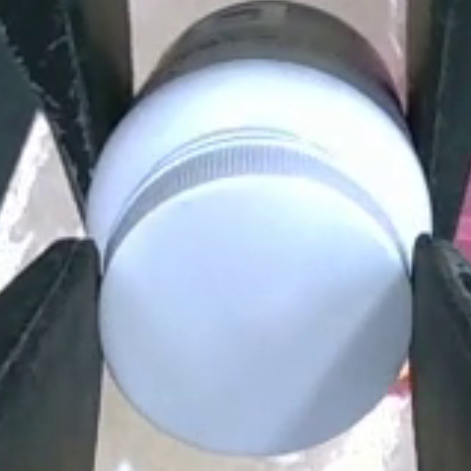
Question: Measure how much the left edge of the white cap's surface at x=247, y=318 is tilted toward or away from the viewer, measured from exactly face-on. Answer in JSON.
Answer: {"direction": "away", "degrees": 2}

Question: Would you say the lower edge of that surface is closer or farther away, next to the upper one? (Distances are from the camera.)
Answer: farther away

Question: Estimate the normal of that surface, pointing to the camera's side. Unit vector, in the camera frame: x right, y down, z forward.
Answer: [-0.04, 0.40, -0.92]

